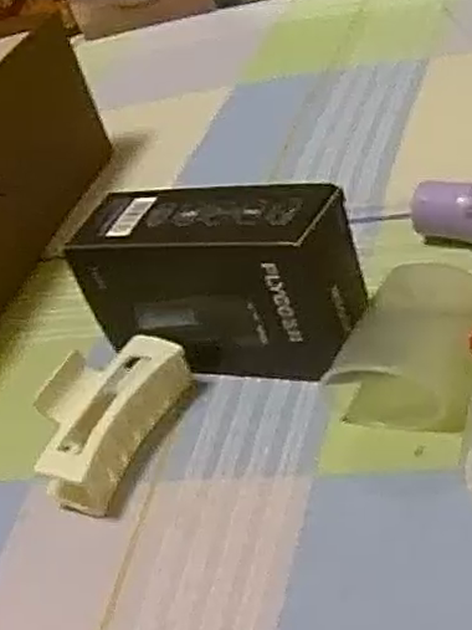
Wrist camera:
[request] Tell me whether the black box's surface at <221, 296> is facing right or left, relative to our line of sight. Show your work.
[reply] Normal (right, down, forward): (-0.40, 0.65, -0.64)
Result: Left
